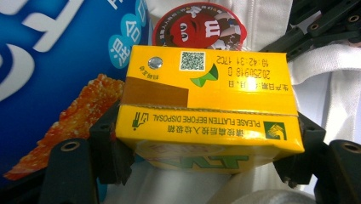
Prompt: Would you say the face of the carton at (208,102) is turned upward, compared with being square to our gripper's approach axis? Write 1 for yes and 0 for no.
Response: 1

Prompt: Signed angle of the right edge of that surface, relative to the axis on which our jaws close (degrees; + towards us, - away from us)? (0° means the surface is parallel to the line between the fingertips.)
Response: 2

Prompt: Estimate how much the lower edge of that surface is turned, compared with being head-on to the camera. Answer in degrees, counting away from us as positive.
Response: -21

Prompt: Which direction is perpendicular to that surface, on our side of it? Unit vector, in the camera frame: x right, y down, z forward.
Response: x=-0.03, y=-0.36, z=-0.93

